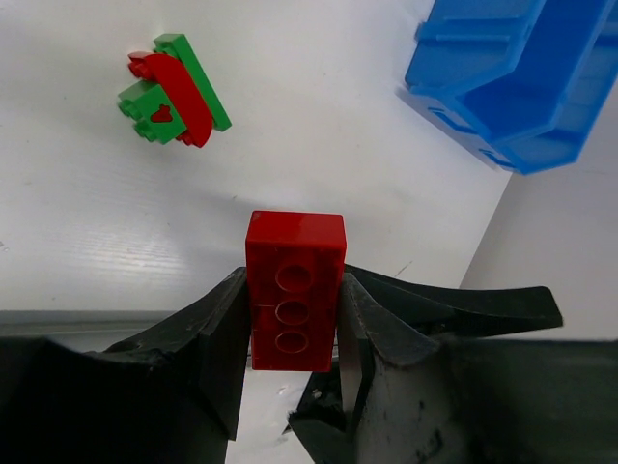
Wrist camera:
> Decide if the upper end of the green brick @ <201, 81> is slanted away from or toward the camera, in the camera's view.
Toward.
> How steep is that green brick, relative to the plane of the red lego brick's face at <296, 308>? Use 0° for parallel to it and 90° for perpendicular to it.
12°.
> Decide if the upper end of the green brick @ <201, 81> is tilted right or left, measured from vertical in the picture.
Left.
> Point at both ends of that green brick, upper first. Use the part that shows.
<170, 29> and <228, 127>
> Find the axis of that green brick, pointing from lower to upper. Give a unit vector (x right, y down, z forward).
[-0.35, -0.65, -0.67]
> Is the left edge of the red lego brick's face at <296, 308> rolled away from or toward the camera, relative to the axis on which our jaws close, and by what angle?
Toward by 2°.
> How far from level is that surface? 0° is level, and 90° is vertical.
39°.
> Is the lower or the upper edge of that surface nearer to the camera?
Upper.
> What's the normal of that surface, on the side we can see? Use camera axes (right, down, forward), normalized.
[0.02, 0.54, -0.84]
